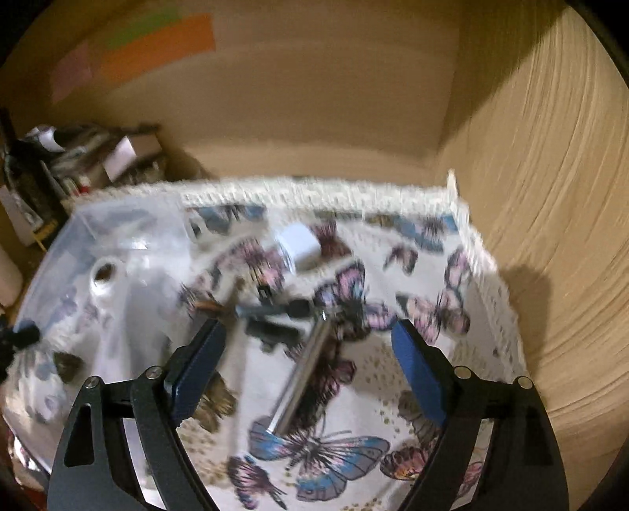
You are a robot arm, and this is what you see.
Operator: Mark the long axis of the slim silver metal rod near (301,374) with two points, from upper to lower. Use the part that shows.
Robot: (329,313) and (271,434)
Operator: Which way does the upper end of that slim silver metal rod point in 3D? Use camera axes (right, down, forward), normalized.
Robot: (0.38, -0.70, 0.60)
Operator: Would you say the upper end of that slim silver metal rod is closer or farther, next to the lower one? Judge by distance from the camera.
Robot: farther
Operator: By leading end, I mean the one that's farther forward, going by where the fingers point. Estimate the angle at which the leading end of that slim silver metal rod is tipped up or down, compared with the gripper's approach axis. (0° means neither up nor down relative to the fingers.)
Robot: up by 37 degrees
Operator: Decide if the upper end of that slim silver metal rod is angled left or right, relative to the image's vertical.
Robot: right
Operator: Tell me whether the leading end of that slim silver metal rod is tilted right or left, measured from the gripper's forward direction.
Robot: right
